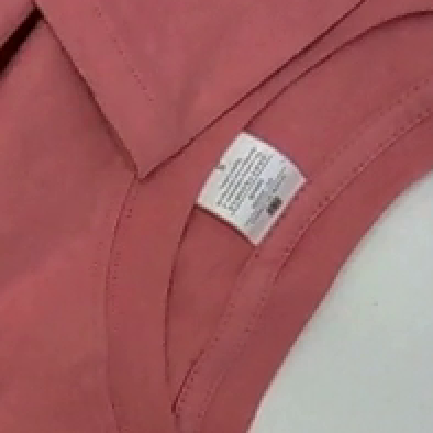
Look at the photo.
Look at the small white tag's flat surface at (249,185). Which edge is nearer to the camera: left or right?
the left edge
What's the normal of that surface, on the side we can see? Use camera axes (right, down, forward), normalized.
[0.23, -0.11, -0.97]
